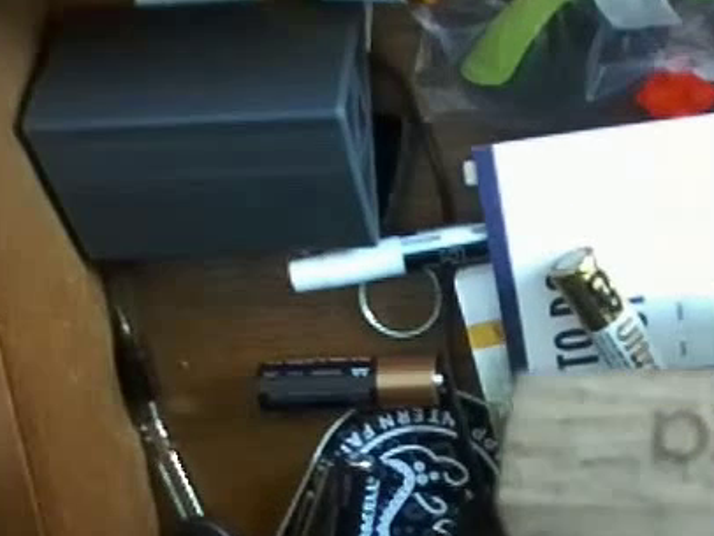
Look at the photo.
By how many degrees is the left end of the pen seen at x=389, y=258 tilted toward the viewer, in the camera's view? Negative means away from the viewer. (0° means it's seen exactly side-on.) -1
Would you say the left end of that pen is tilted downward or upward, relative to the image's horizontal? down
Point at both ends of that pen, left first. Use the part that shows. x=289, y=279 and x=487, y=237
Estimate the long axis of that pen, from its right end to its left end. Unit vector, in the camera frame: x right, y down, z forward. x=-0.98, y=0.22, z=0.04
